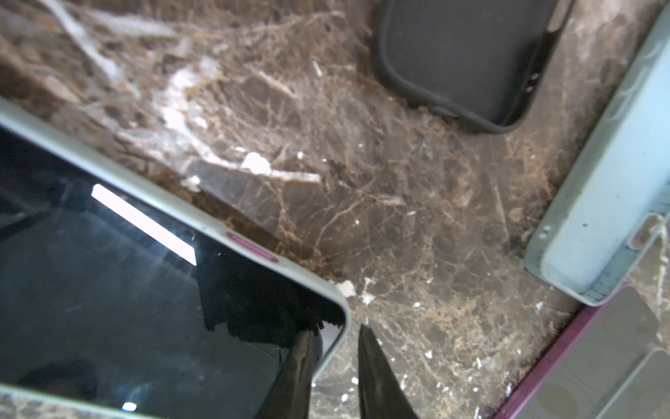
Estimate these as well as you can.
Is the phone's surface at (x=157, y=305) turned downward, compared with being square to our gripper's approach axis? No.
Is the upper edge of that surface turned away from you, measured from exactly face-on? No.
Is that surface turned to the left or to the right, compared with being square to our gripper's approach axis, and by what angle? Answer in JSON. {"direction": "right", "degrees": 13}
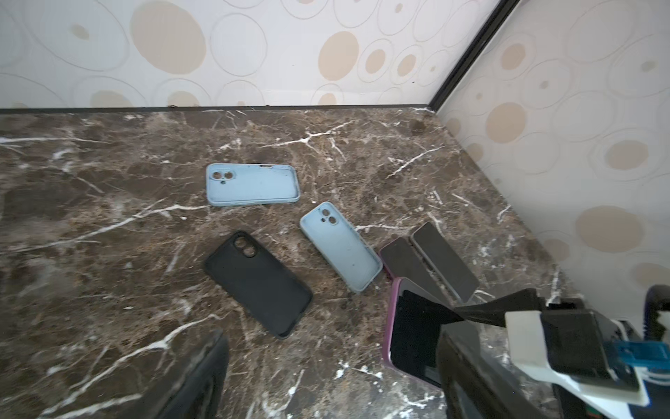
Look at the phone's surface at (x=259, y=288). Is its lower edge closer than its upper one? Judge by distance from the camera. Yes.
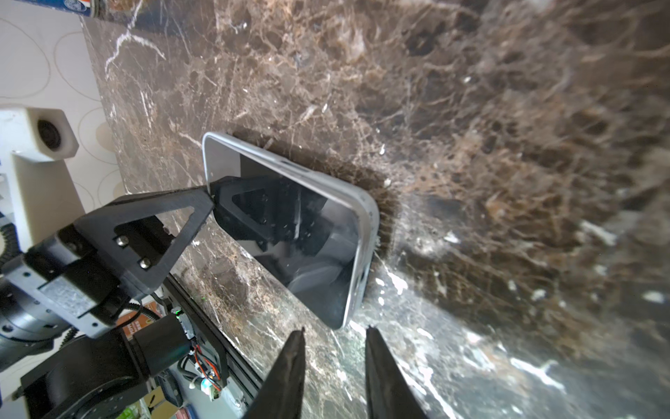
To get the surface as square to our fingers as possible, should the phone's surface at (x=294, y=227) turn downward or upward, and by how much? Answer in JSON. {"turn": "down", "degrees": 6}
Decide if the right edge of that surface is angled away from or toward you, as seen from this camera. Toward.
